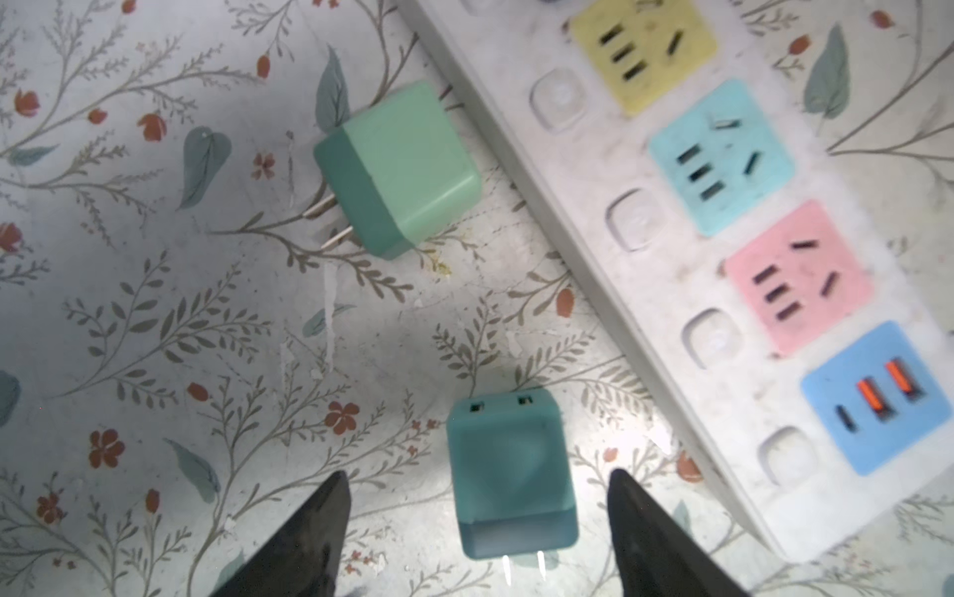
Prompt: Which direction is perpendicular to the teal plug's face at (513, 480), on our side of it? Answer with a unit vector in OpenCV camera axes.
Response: [-0.04, -0.12, -0.99]

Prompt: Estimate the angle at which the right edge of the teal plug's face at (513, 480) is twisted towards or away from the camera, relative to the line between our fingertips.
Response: 3 degrees towards

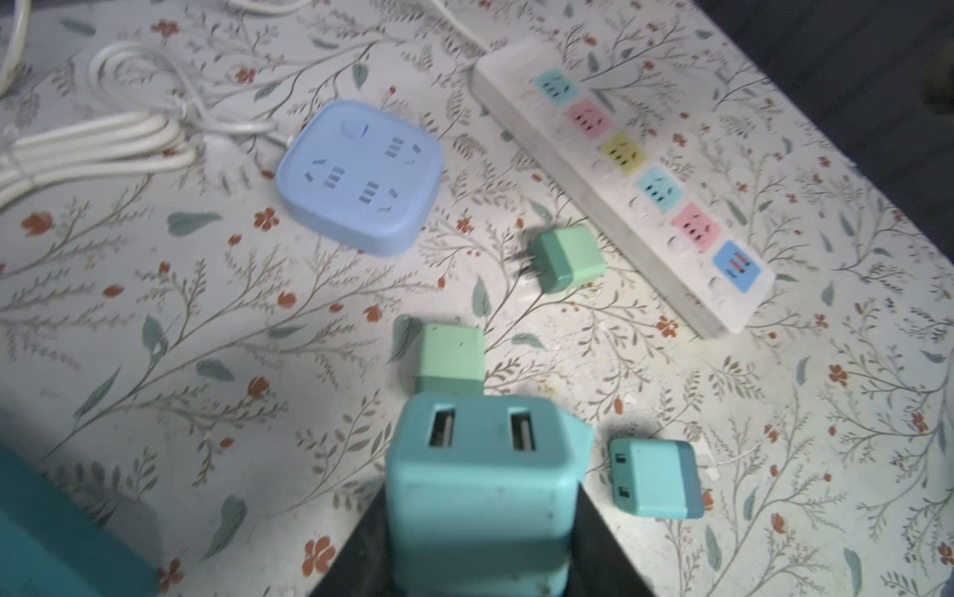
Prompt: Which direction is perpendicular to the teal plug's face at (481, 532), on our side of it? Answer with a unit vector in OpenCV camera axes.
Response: [-0.03, 0.22, -0.97]

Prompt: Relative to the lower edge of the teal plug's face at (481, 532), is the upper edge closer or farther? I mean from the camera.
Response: closer

